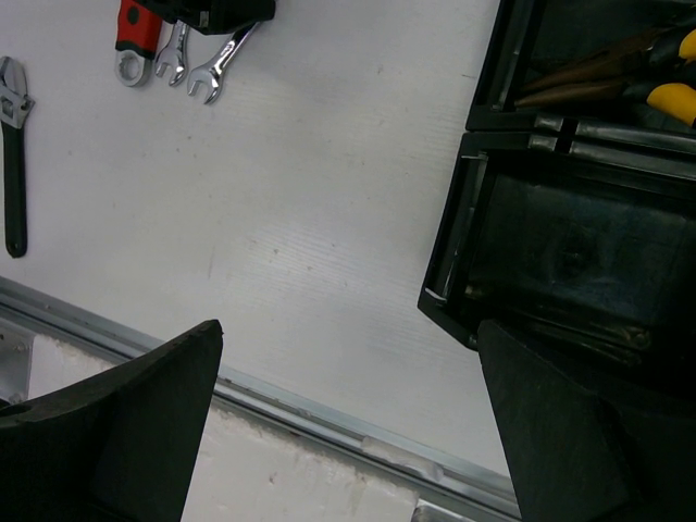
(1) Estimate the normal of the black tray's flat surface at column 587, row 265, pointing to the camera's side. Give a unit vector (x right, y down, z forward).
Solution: x=-0.32, y=0.11, z=-0.94
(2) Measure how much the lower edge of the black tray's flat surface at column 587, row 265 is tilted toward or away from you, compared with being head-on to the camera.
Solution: Away by 7°.
